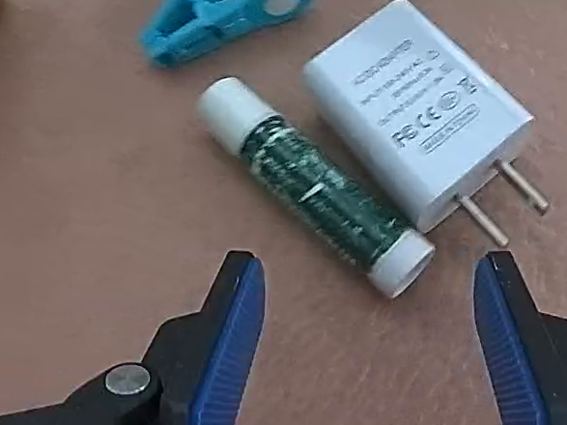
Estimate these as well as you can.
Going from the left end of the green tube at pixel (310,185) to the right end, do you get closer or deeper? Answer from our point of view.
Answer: closer
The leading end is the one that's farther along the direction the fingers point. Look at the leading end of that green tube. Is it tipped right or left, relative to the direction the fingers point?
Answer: left
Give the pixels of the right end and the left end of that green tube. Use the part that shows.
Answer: (417,279) and (205,89)
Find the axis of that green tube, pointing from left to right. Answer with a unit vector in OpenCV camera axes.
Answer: x=0.68, y=0.64, z=-0.35
